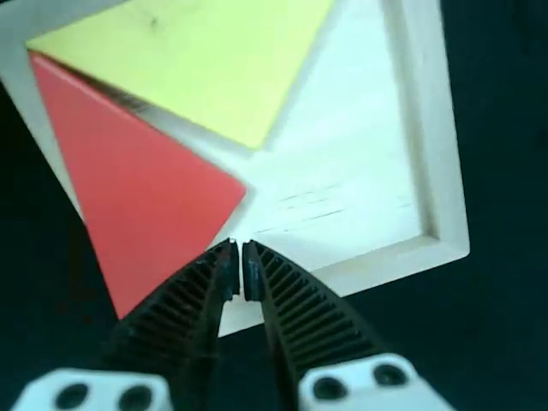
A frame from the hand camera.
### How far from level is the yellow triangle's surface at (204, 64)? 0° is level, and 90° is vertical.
2 degrees

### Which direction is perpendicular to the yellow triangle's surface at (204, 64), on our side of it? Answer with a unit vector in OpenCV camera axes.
x=0.12, y=0.36, z=-0.92

